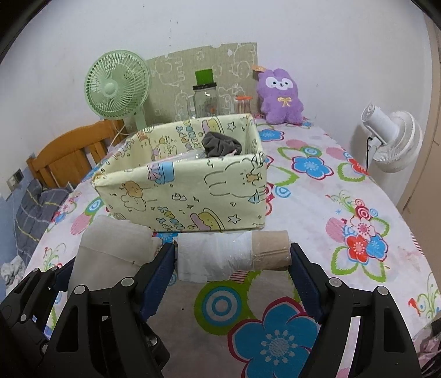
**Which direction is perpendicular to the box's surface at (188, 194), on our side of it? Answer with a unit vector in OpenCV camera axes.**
[-0.04, 0.62, -0.78]

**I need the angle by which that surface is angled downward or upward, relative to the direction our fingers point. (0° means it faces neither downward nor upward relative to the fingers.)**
Down by 27 degrees.

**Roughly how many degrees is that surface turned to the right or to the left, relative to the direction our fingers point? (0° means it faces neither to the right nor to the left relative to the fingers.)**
0 degrees.

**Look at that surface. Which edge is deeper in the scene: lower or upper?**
Lower.

